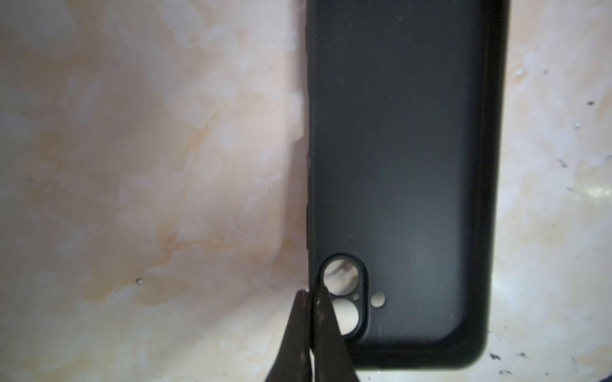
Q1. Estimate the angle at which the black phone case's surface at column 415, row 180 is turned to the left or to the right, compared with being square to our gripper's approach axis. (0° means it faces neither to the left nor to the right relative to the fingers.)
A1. 3° right

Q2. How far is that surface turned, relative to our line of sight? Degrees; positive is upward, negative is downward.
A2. -11

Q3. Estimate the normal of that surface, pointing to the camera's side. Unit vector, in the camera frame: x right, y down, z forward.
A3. (0.05, 0.21, -0.98)

